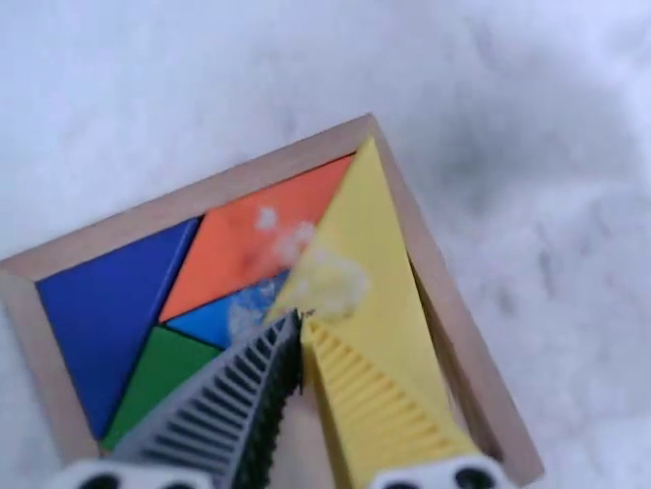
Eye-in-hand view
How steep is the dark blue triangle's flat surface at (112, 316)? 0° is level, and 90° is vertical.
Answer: 2 degrees
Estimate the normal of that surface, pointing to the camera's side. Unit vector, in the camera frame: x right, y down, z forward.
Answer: [0.09, -0.03, -1.00]
